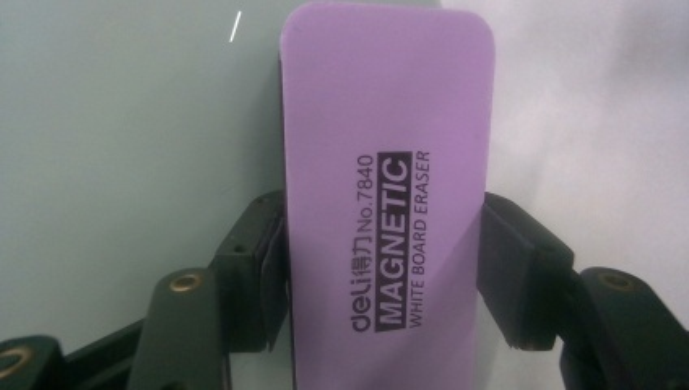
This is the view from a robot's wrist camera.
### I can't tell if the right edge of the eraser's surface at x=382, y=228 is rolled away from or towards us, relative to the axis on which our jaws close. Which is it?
away

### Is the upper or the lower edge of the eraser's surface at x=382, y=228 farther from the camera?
lower

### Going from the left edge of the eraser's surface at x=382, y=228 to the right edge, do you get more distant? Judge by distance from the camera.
yes

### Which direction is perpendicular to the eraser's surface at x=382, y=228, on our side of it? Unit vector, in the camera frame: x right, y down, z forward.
[0.15, 0.11, -0.98]

